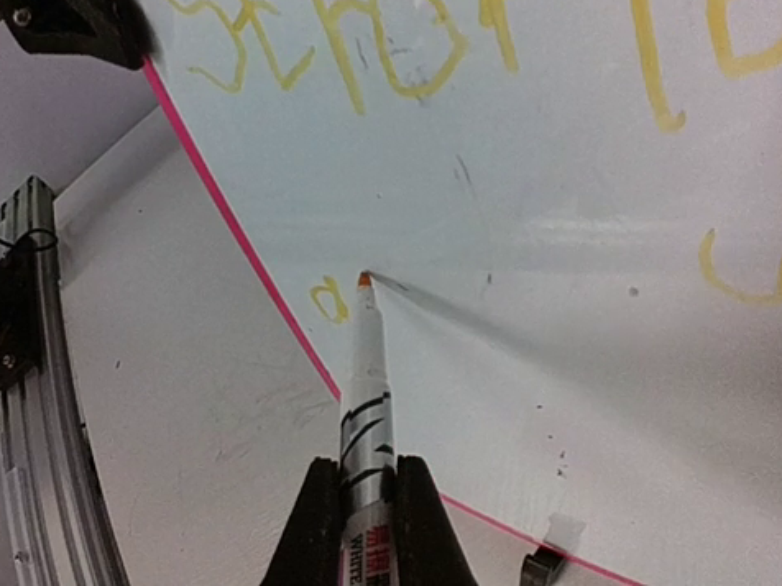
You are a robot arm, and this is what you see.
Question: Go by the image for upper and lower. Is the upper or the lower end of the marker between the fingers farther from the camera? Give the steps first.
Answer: Ends: upper <368, 273>; lower <368, 585>
Axis, lower to upper (right, down, forward): (-0.03, -0.60, 0.80)
Result: Upper

